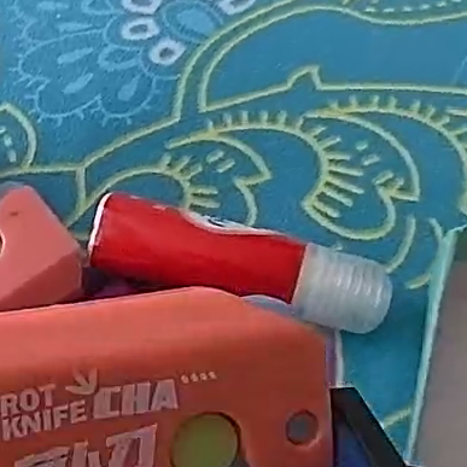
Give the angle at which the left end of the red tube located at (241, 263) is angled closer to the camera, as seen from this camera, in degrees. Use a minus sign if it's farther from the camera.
-1
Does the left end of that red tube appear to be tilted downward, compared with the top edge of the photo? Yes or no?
no
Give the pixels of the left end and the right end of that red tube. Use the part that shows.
(92, 224) and (389, 302)
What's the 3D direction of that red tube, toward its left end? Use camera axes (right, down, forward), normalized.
x=-0.97, y=-0.25, z=0.04
